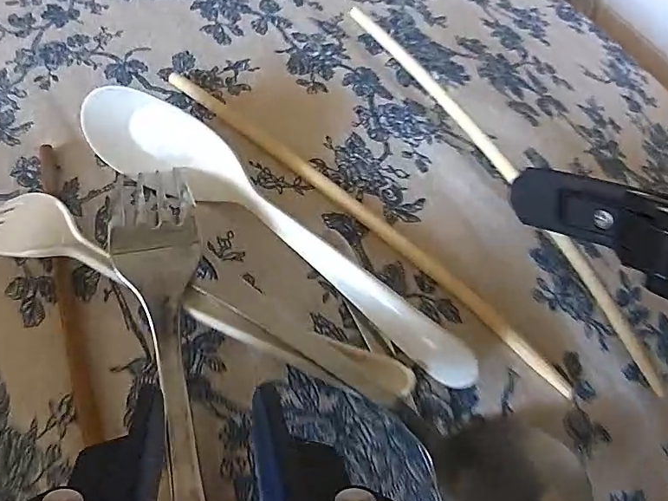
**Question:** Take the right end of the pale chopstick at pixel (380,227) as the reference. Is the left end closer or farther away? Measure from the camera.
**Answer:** farther away

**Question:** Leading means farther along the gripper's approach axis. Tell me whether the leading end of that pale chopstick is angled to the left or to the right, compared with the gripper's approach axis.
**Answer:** to the left

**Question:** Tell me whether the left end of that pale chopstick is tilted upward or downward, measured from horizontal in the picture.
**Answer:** upward

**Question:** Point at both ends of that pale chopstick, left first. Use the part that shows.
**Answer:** (169,76) and (575,395)

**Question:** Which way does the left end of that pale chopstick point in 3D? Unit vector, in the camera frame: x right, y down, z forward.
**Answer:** [-0.76, -0.61, 0.23]

